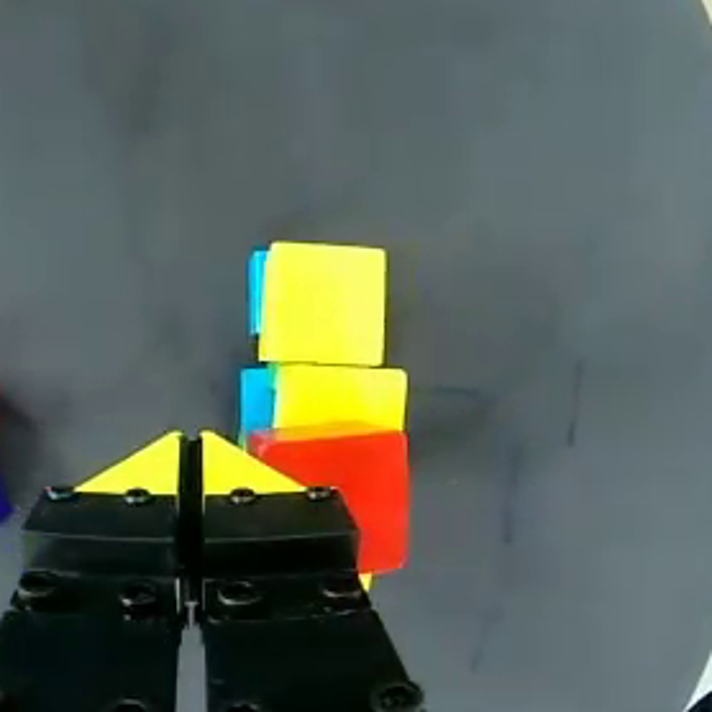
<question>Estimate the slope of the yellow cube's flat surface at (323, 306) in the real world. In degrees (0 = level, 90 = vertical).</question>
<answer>2 degrees</answer>
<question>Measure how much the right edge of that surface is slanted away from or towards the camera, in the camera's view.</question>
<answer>8 degrees away from the camera</answer>
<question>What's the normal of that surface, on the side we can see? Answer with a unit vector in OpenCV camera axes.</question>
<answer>[0.20, -0.03, -0.98]</answer>
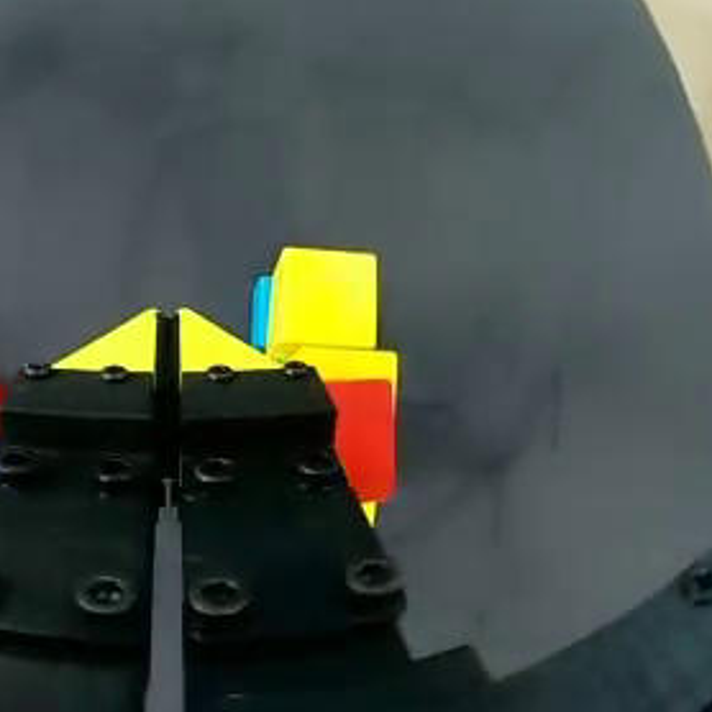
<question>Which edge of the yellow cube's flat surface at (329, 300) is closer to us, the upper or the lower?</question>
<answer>The lower edge</answer>
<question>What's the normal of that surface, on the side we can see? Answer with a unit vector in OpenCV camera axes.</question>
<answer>[0.25, -0.18, -0.95]</answer>
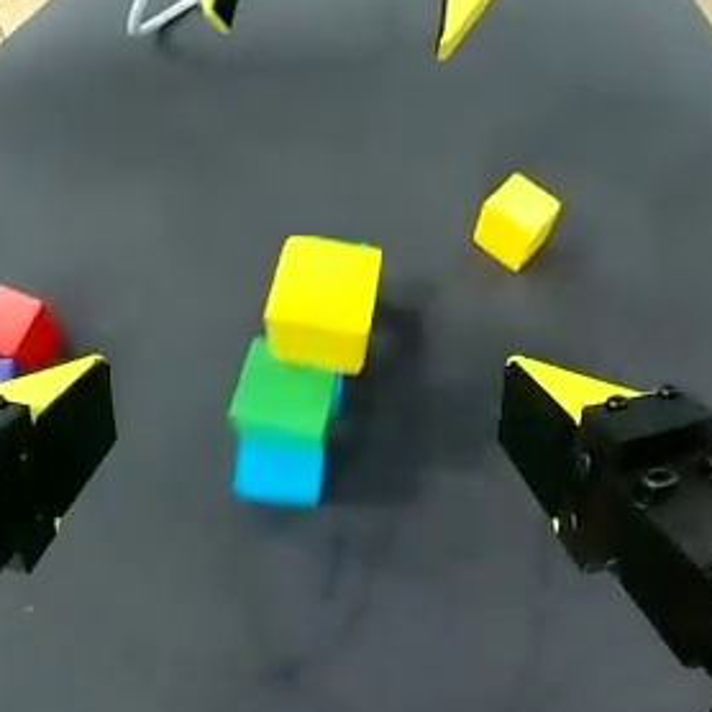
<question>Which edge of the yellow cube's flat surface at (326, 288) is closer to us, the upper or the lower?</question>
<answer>The lower edge</answer>
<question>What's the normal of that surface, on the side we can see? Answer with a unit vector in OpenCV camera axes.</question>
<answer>[0.06, -0.38, -0.92]</answer>
